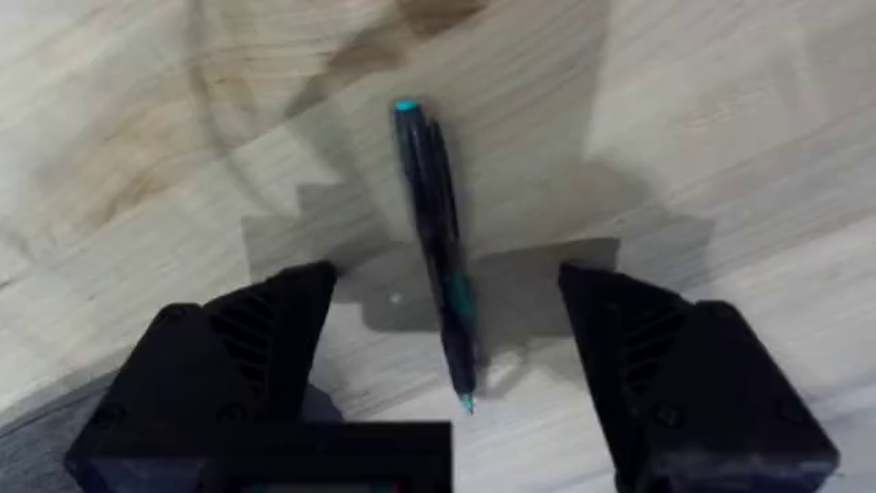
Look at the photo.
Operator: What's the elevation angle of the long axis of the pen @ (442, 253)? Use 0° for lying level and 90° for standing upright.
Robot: 0 deg
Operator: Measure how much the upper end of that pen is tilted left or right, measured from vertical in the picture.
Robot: 11 deg left
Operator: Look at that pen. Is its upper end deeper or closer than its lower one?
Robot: closer
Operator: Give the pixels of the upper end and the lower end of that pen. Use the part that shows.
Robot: (412, 97) and (472, 412)
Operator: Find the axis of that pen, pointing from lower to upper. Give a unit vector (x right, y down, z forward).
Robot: x=-0.17, y=-0.88, z=-0.44
